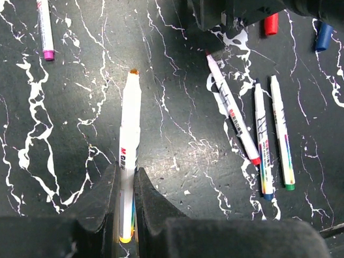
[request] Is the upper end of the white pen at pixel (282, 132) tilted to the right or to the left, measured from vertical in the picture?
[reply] left
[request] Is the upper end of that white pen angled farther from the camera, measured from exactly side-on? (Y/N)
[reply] N
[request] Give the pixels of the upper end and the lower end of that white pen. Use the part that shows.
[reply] (273, 75) and (290, 190)
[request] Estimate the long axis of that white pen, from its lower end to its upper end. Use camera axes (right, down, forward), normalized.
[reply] x=-0.19, y=-0.98, z=-0.08
